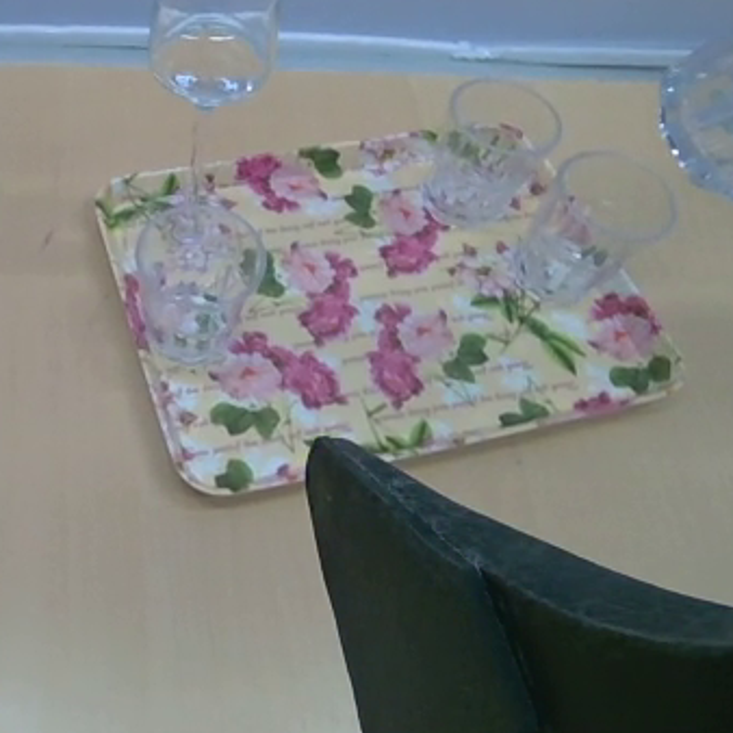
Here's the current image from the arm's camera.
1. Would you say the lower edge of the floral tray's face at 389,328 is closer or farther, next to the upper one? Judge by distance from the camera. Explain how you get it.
Normal (right, down, forward): (0.29, -0.51, -0.81)
Result: Closer.
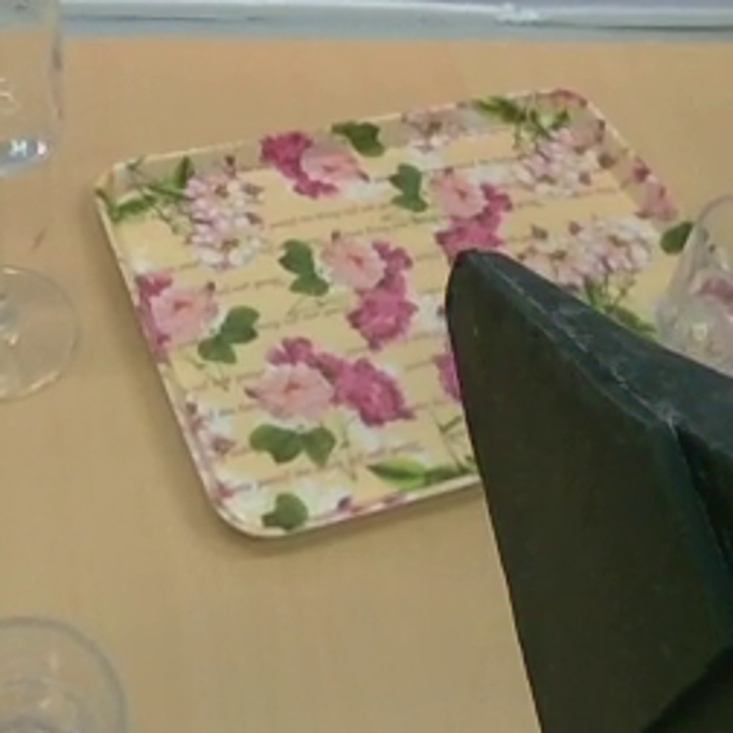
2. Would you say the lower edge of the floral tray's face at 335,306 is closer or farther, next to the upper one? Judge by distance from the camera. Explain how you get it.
Normal (right, down, forward): (0.20, -0.57, -0.79)
Result: Closer.
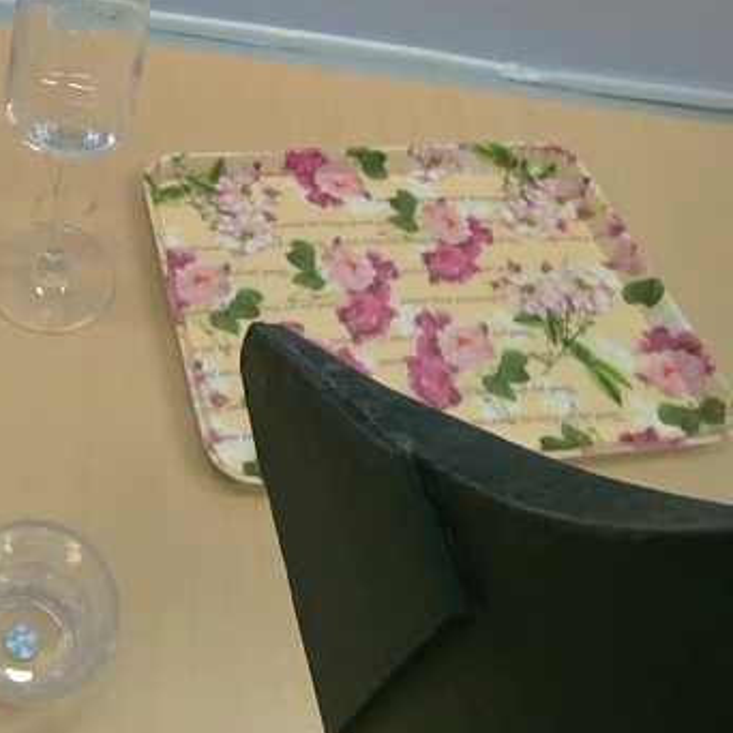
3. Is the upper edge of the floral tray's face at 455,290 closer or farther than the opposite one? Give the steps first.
Normal (right, down, forward): (0.36, -0.49, -0.79)
Result: Farther.
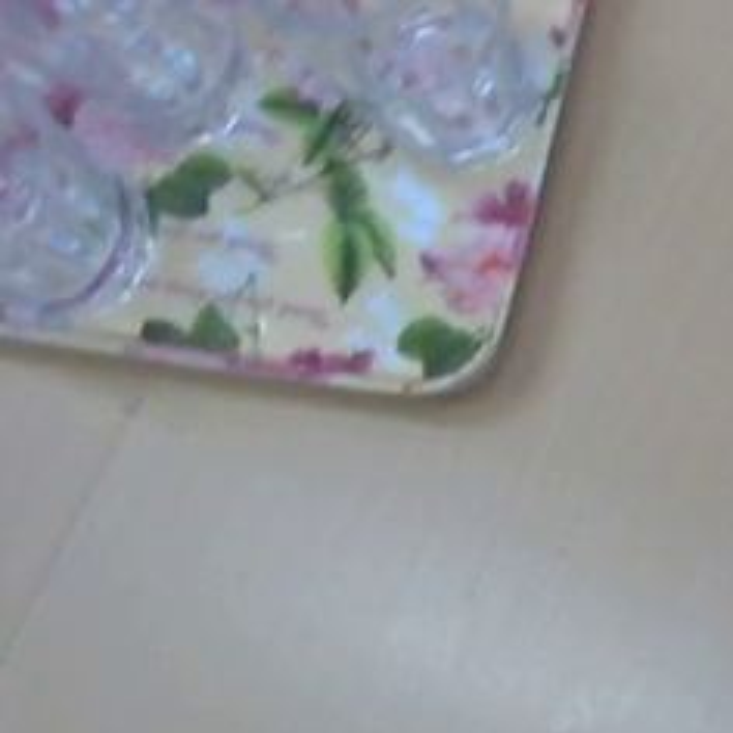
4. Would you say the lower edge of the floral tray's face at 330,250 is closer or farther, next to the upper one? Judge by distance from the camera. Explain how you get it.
Normal (right, down, forward): (-0.44, -0.38, -0.81)
Result: Closer.
